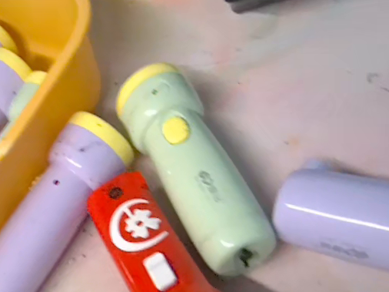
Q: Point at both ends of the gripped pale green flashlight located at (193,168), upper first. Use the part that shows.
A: (137,70) and (250,268)
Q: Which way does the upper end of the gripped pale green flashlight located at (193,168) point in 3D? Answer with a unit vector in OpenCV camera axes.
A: (-0.45, -0.71, 0.54)
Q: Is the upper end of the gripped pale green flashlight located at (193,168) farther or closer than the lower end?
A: Farther
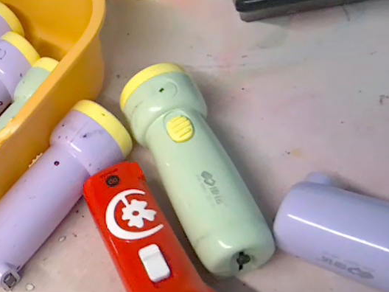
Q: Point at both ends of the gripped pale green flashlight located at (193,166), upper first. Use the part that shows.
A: (142,70) and (249,271)
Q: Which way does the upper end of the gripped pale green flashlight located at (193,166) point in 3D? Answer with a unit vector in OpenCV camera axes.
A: (-0.41, -0.76, 0.51)
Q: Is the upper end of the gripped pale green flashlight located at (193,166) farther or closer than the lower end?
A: Farther
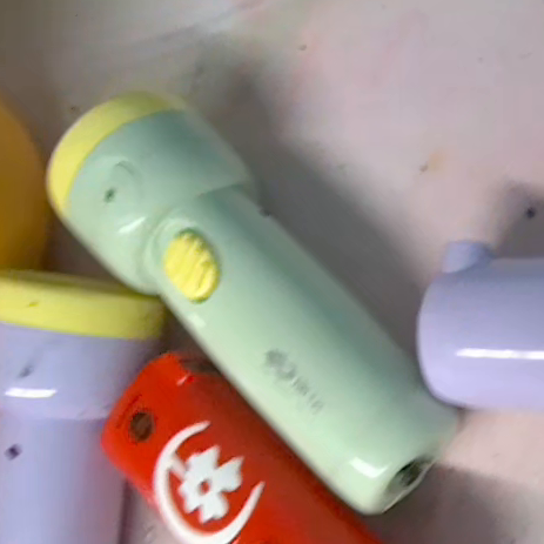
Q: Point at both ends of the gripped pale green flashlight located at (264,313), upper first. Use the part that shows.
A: (86,113) and (416,483)
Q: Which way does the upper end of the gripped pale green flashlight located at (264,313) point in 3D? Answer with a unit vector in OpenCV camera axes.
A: (-0.61, -0.67, 0.43)
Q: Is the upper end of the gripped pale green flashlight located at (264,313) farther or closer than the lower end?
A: Farther
